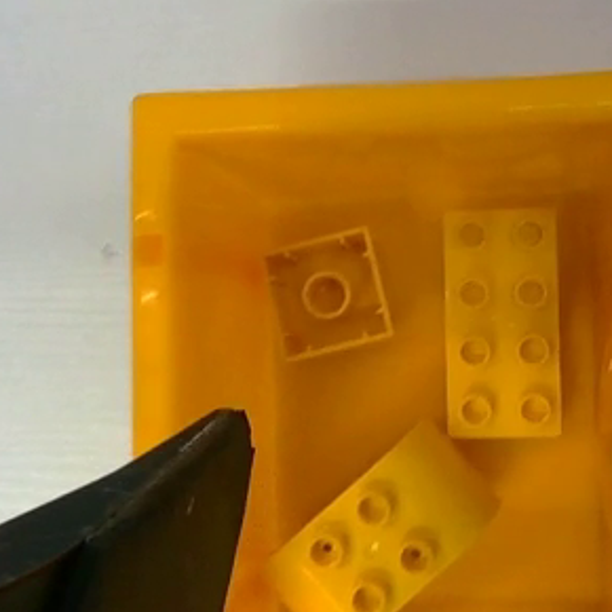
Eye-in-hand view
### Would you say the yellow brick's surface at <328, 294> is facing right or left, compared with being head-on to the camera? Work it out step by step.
Normal (right, down, forward): [-0.25, 0.12, -0.96]
Result: left

